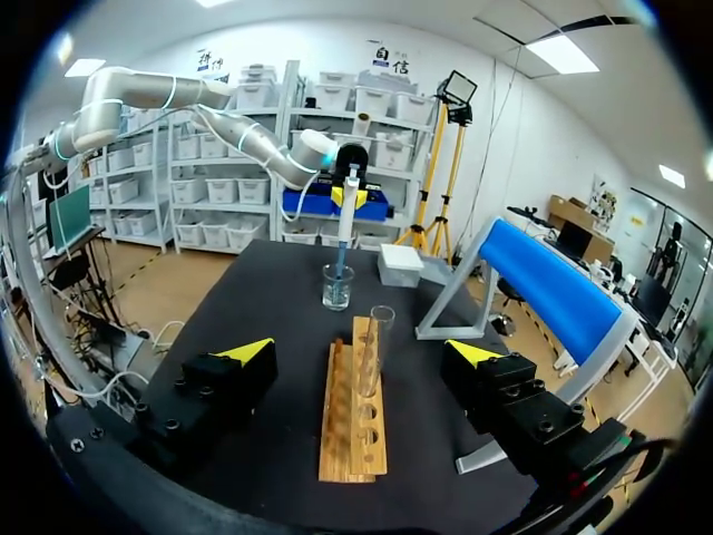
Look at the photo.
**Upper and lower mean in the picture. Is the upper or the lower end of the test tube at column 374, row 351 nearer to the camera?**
The upper end

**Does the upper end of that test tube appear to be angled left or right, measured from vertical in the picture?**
Right

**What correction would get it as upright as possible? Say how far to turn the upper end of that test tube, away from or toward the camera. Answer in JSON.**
{"turn": "away", "degrees": 1}

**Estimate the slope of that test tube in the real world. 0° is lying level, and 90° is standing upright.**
88°

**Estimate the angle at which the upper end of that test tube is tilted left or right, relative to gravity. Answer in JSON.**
{"direction": "left", "degrees": 1}

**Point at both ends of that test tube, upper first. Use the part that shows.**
column 384, row 305 and column 363, row 397

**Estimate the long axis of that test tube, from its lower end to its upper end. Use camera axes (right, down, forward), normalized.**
[0.09, -0.87, -0.49]

